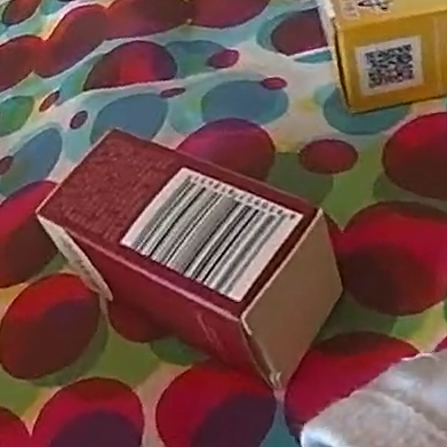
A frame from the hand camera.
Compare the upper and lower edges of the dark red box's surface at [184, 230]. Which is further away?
upper
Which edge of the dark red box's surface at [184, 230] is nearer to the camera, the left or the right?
right
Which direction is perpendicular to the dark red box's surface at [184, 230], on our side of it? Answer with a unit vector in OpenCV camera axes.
[-0.28, -0.61, -0.74]
